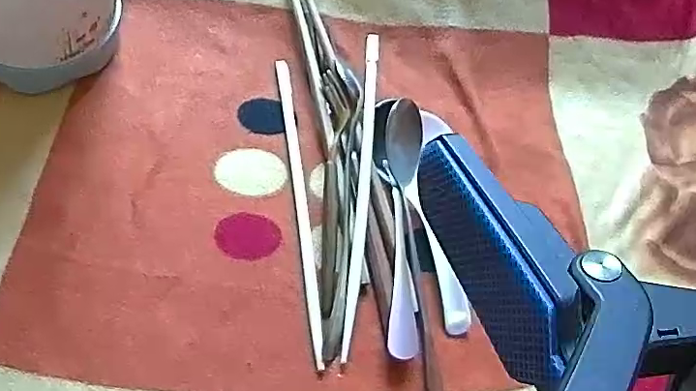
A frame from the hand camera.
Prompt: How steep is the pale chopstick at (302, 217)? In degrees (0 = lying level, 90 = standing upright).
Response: 1°.

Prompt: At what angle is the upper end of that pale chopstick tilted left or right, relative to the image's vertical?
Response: Left by 7°.

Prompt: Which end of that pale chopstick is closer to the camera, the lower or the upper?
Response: Lower.

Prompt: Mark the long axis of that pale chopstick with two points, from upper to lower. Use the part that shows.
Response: (281, 60) and (318, 372)

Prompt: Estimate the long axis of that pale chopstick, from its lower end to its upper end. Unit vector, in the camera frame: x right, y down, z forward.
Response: (-0.17, -0.90, 0.41)

